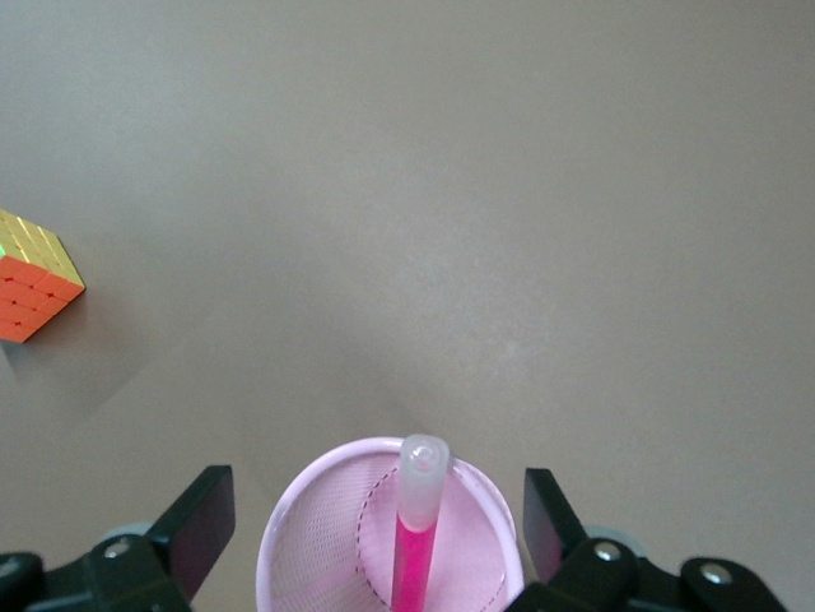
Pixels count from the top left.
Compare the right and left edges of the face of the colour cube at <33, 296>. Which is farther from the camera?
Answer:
Right.
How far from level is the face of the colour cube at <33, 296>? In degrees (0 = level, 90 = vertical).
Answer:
88 deg.
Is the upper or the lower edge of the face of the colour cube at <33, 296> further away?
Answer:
Lower.
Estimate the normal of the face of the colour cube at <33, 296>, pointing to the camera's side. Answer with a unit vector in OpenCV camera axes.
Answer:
(0.61, 0.68, -0.40)
